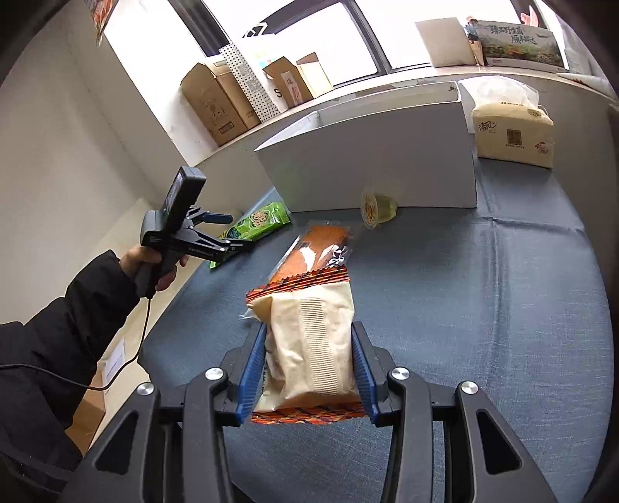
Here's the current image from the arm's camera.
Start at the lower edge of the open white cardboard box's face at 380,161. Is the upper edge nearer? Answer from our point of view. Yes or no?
Yes
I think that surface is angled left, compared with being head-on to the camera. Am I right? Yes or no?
Yes
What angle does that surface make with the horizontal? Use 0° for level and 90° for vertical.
89°
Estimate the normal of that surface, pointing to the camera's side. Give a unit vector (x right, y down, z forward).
(-0.48, 0.70, -0.53)
